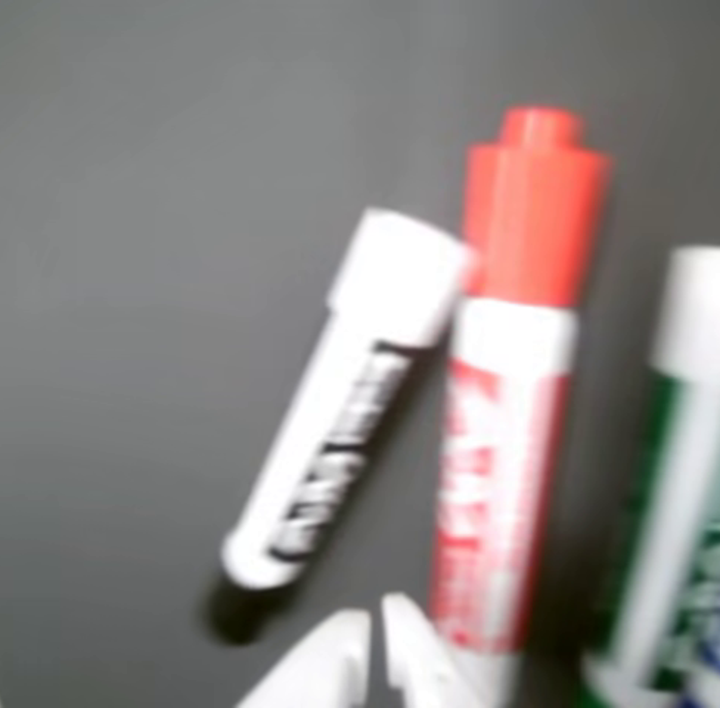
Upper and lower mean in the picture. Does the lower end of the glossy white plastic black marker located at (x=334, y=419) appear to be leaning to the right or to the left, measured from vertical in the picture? Left
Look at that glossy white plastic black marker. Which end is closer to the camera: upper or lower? Upper
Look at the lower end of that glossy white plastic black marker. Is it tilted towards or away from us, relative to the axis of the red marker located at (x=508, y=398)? Away
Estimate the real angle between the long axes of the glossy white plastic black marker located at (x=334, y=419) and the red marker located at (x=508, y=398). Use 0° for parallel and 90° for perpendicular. 22 deg
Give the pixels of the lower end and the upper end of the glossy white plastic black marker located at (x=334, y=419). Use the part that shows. (x=232, y=634) and (x=426, y=224)
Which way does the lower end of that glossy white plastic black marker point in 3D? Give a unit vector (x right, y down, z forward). (-0.39, 0.84, 0.38)
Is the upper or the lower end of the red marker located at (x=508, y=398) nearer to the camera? Upper
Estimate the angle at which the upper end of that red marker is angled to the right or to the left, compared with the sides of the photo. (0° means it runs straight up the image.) 8 deg right
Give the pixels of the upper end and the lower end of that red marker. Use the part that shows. (x=549, y=107) and (x=466, y=698)
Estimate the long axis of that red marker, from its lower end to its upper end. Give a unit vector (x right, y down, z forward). (0.05, -0.96, -0.26)
